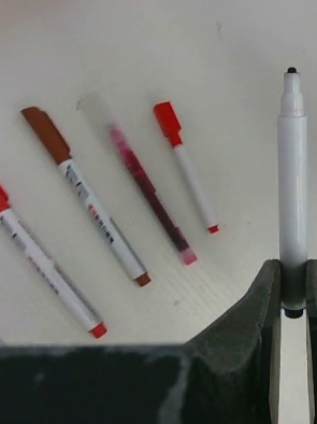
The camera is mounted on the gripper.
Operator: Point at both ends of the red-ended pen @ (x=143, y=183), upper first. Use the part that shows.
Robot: (x=90, y=95) and (x=191, y=263)
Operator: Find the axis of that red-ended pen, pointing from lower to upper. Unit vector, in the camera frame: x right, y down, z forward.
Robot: [-0.50, -0.86, 0.12]
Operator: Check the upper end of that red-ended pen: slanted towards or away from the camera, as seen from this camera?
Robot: Away
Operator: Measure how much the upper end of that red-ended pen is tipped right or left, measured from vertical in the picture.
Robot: Left by 31°
